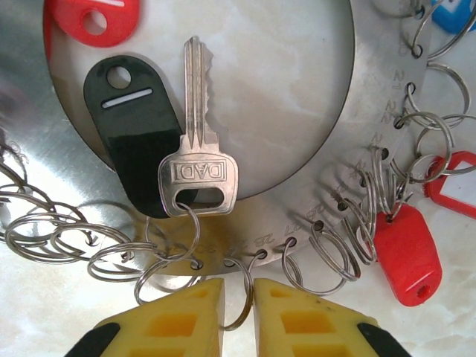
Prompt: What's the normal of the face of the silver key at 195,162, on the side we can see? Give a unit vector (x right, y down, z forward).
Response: x=0.21, y=0.07, z=-0.98

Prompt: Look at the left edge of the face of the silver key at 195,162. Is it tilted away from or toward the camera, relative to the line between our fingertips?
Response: Toward.

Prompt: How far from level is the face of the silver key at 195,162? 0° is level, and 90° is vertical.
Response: 10 degrees.

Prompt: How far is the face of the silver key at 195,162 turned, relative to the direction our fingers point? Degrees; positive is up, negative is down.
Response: 21

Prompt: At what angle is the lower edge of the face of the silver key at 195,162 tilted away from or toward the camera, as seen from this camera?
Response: 1 degree away.

